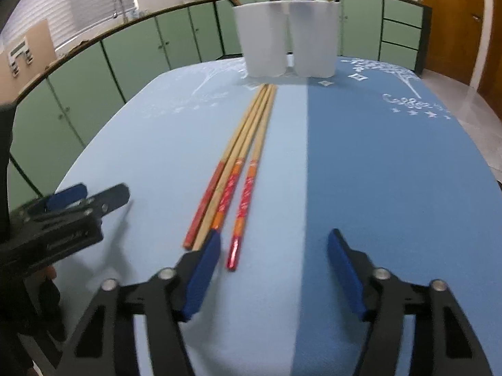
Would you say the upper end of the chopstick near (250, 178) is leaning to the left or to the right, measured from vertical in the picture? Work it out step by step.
Ends: upper (274, 86); lower (230, 270)
Result: right
